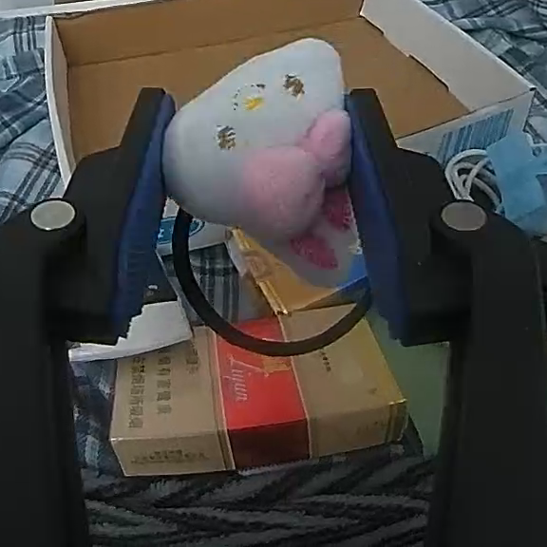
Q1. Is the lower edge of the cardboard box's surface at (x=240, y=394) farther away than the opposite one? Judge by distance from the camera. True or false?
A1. False

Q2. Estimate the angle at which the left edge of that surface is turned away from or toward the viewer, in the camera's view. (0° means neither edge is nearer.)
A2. 8° away from the viewer

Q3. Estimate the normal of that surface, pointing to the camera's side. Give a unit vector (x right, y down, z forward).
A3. (-0.08, -0.79, -0.61)

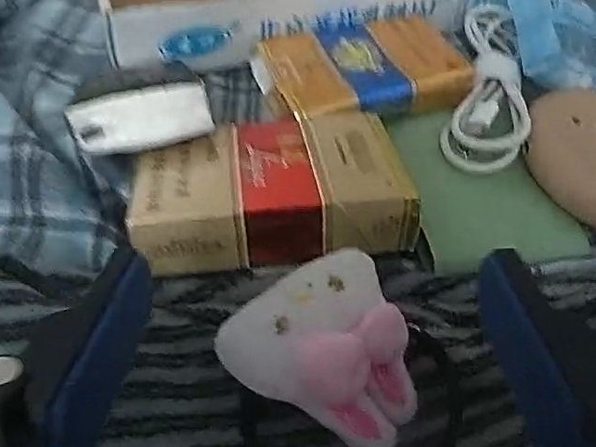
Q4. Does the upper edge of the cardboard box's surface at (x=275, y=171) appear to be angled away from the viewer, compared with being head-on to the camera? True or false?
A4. True

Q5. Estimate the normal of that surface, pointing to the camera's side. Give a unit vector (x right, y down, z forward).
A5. (-0.03, -0.75, -0.66)

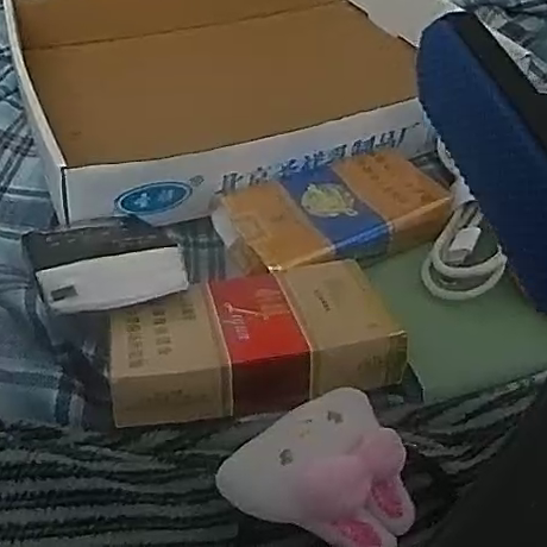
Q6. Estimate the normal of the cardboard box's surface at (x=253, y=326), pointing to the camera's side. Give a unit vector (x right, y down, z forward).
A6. (-0.04, -0.85, -0.53)

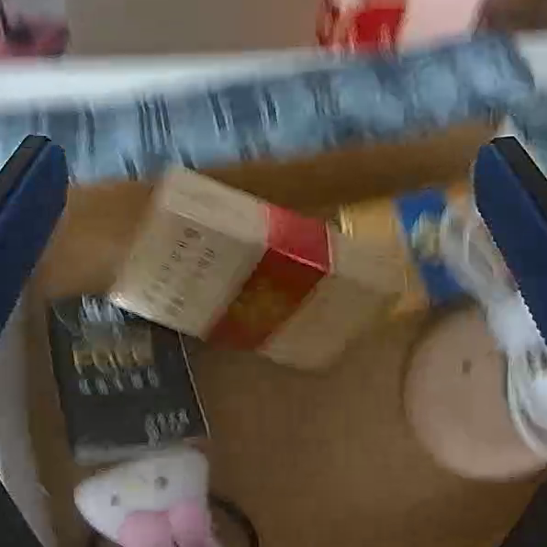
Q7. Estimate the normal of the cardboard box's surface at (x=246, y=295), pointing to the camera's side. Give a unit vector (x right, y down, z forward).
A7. (-0.04, 0.77, -0.64)

